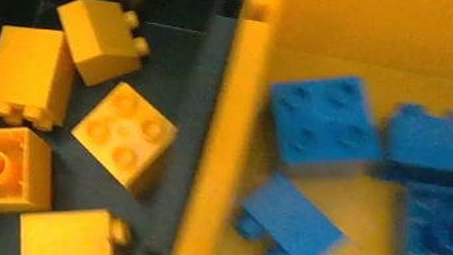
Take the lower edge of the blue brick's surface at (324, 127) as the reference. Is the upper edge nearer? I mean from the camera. No.
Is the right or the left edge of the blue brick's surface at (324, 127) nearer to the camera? The left edge.
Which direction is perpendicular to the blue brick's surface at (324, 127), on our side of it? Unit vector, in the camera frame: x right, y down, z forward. x=0.08, y=-0.26, z=-0.96
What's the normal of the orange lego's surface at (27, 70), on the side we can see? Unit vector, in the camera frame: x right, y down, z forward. x=0.05, y=-0.27, z=-0.96
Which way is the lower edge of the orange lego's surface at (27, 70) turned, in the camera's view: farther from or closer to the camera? Closer to the camera.
